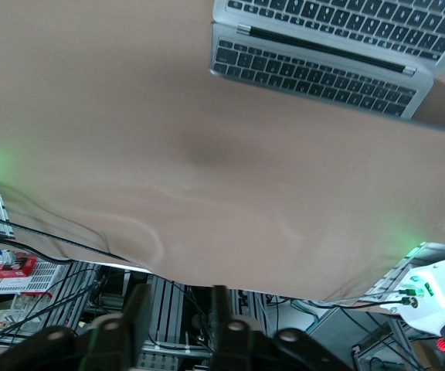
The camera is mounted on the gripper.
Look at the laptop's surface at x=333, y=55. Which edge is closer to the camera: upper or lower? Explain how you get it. Normal (right, down, forward): x=0.02, y=0.65, z=-0.76
Result: upper
